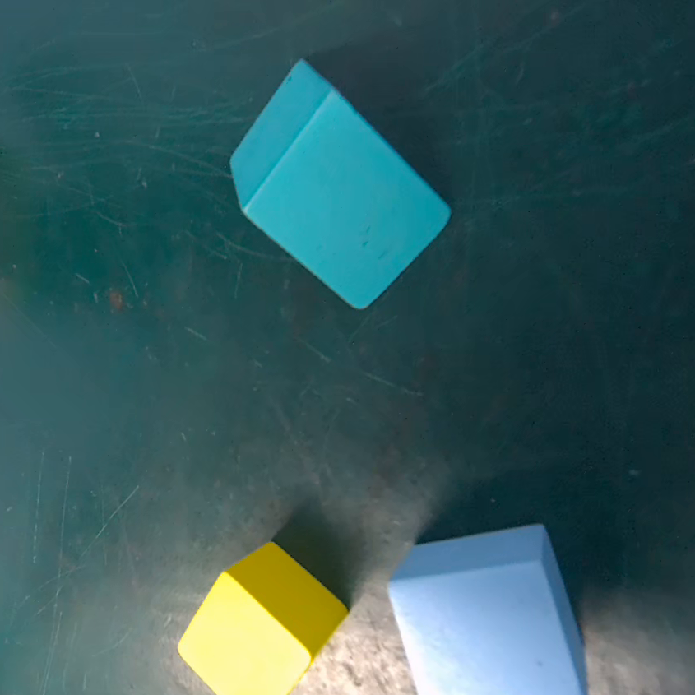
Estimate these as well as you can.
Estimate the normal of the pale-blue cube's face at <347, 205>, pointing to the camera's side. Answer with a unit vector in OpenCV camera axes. [0.25, 0.50, -0.83]
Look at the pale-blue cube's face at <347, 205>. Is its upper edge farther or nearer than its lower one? nearer
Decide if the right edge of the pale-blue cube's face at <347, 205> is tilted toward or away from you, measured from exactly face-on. away
